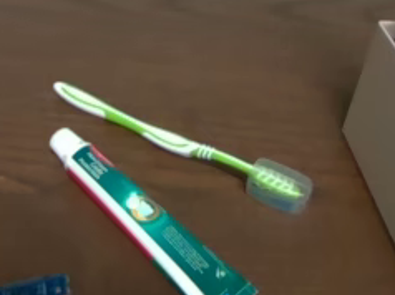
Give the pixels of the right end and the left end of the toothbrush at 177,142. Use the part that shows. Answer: 309,196 and 52,89
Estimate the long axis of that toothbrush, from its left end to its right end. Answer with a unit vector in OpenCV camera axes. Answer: x=0.88, y=0.36, z=-0.30
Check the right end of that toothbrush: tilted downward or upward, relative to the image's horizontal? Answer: Down.
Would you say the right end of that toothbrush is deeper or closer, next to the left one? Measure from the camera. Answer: Closer.
